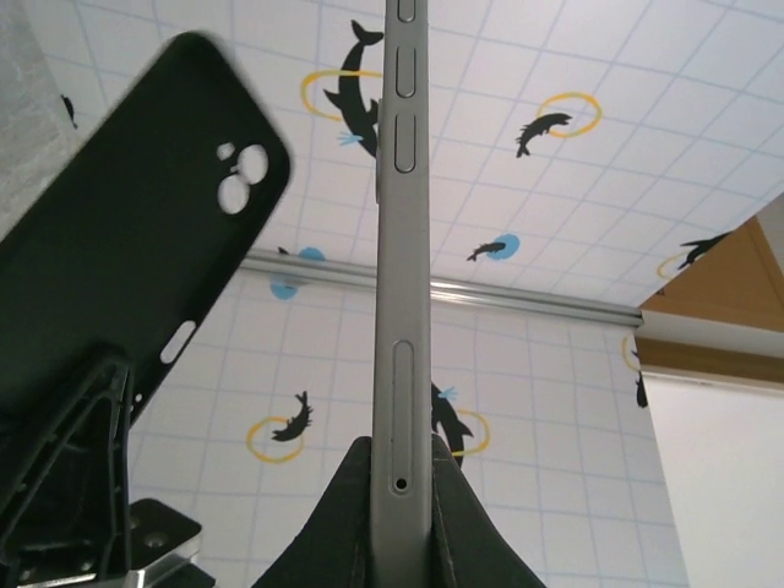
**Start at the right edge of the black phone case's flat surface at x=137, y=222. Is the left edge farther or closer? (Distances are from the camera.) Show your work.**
Normal (right, down, forward): (0.84, 0.33, -0.43)
Result: Closer.

